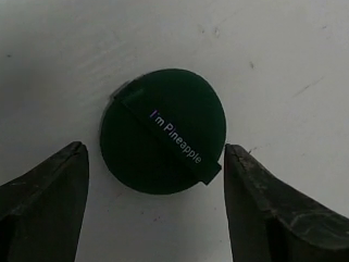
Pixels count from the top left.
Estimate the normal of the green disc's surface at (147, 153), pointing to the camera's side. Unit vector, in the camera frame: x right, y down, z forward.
x=0.30, y=0.28, z=-0.91
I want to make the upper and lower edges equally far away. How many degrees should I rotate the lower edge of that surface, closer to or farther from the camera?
Turn it 20 deg closer to the camera.
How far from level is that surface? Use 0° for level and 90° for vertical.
6 deg.
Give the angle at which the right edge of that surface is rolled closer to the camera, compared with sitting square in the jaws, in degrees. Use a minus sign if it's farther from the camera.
-17
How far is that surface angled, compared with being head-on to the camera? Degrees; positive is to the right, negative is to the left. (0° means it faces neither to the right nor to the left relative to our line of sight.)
15
